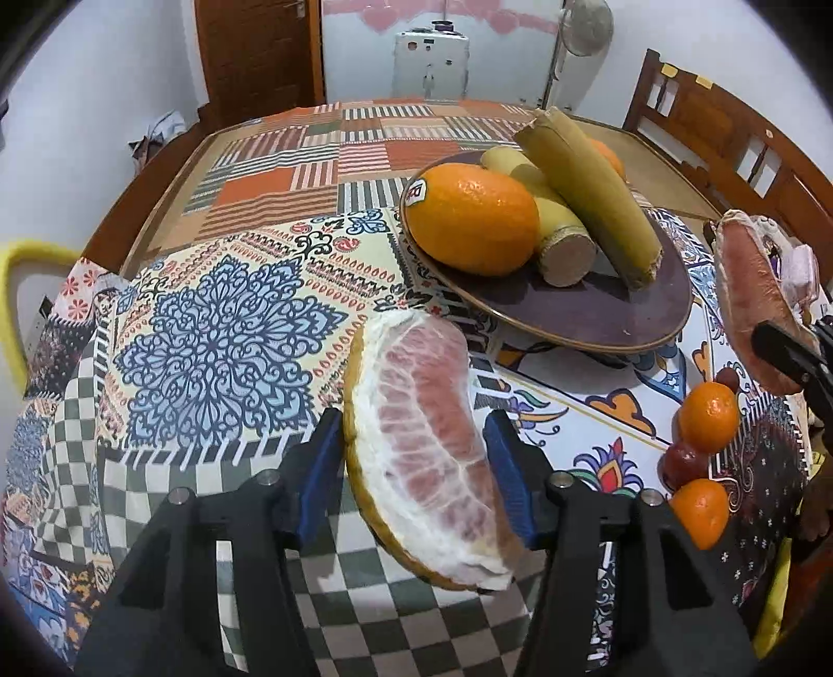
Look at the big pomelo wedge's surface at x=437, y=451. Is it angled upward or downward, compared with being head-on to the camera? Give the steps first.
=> Normal (right, down, forward): [0.36, -0.60, -0.72]
Result: Up
